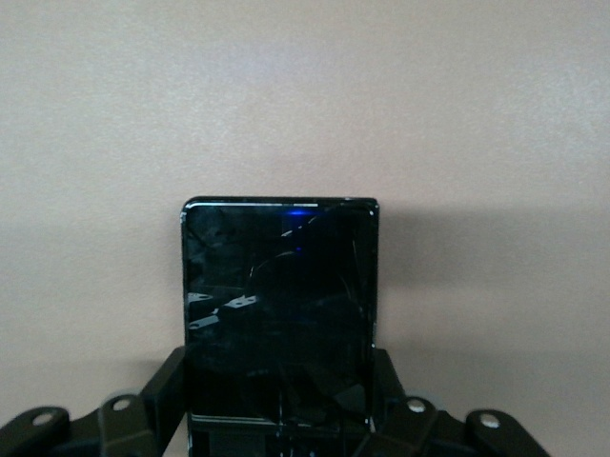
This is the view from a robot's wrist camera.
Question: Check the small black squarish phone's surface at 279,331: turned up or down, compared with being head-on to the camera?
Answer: Down.

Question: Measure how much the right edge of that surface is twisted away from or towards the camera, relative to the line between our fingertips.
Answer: 1 degree towards.

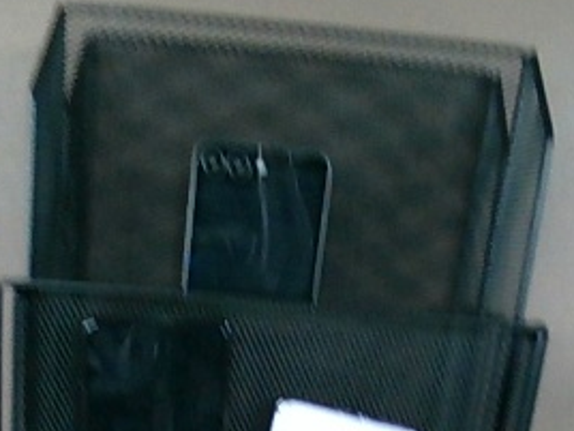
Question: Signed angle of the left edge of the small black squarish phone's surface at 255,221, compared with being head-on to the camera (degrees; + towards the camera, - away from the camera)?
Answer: 2

